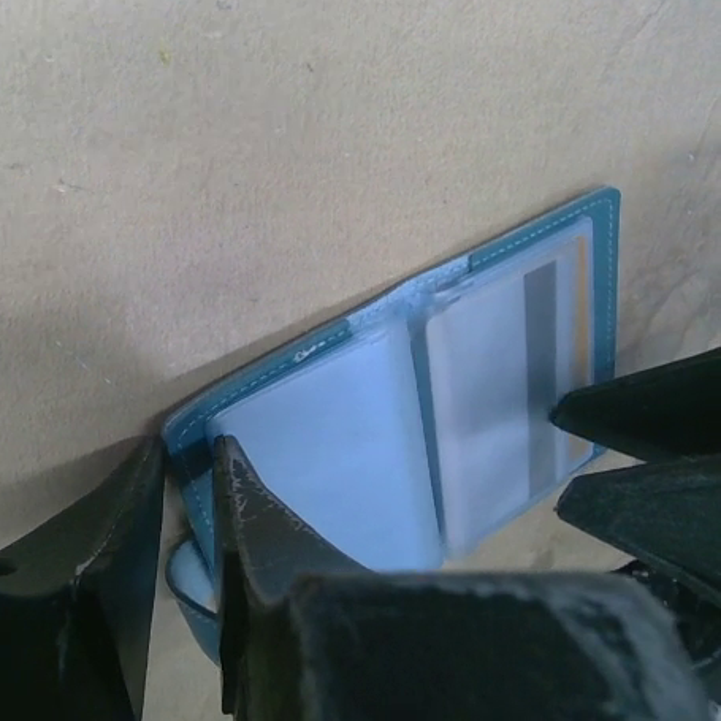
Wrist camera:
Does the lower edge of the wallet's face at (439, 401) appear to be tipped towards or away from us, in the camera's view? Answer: away from us
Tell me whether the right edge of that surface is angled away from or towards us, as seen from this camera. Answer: away from us
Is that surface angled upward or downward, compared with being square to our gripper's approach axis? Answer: upward
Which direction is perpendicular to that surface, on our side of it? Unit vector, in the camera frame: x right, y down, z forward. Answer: (0.59, 0.29, -0.75)
